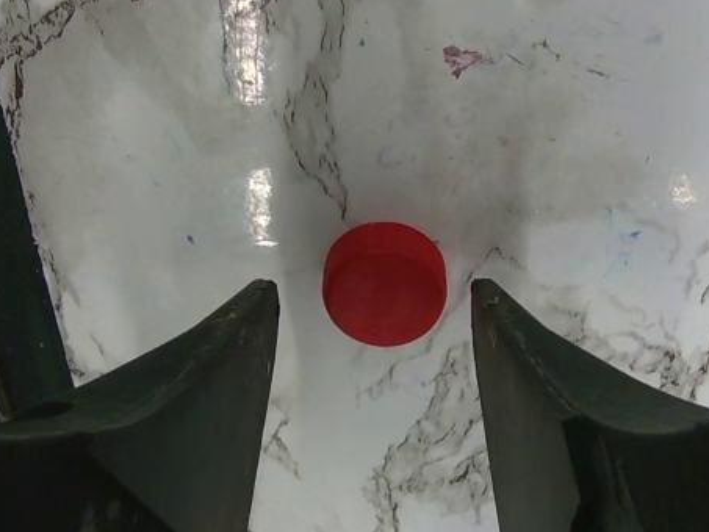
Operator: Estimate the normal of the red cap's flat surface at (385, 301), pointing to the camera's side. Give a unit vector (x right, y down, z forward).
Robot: (-0.03, 0.50, -0.86)
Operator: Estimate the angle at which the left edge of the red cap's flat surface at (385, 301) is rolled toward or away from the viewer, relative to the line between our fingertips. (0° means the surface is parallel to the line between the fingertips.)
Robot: 2 degrees toward
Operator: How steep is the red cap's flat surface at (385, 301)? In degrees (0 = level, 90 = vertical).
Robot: 3 degrees
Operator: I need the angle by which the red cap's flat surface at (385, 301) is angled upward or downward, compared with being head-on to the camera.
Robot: 33 degrees down
